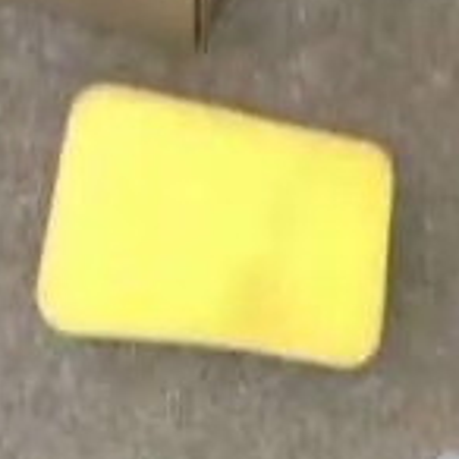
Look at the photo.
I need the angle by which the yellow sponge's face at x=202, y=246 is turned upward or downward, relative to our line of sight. 5 deg up
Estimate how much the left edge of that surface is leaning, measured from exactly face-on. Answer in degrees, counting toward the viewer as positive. 13
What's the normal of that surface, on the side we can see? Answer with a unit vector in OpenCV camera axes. [0.24, -0.10, -0.96]
